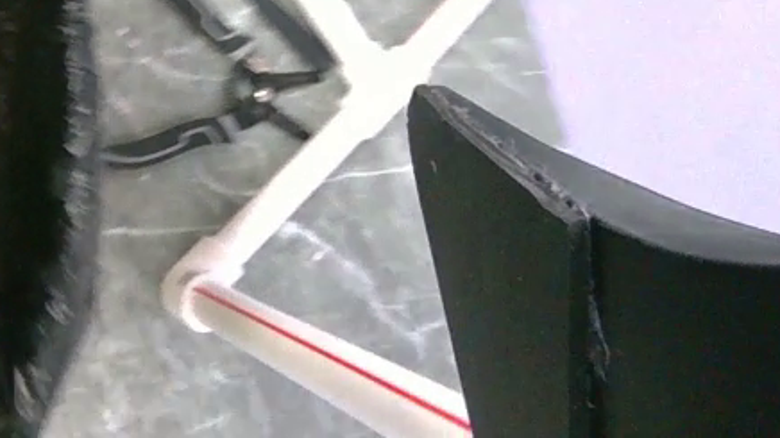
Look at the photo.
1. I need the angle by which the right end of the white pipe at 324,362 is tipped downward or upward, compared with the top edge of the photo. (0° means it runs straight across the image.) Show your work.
Ends: right 471,431; left 191,298
Result: downward by 25°
